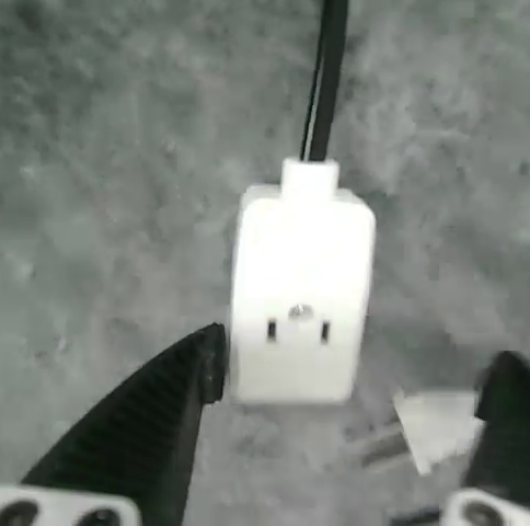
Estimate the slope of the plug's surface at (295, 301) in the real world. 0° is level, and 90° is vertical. 4°
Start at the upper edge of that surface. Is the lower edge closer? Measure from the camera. no
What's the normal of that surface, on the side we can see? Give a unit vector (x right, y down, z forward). x=0.01, y=0.38, z=-0.92
